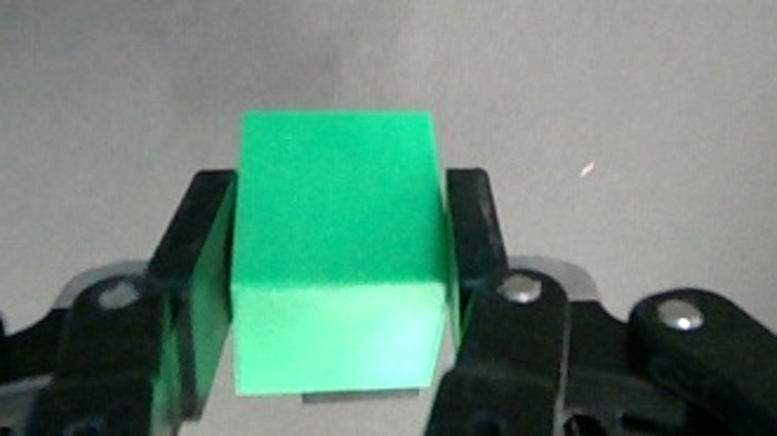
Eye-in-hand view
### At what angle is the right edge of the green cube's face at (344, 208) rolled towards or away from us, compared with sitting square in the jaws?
4 degrees away

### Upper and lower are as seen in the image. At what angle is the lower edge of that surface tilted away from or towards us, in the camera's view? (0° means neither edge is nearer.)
39 degrees towards

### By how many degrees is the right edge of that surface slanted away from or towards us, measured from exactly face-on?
1 degree away

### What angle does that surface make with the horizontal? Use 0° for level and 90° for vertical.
89 degrees

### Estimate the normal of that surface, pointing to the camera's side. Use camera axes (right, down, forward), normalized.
[0.04, -0.62, -0.78]

